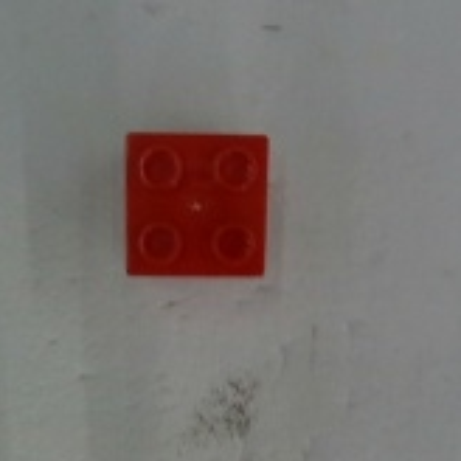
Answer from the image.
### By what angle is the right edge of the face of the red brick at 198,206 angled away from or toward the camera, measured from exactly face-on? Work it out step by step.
Normal (right, down, forward): x=0.11, y=-0.03, z=-0.99
Result: 3 degrees away

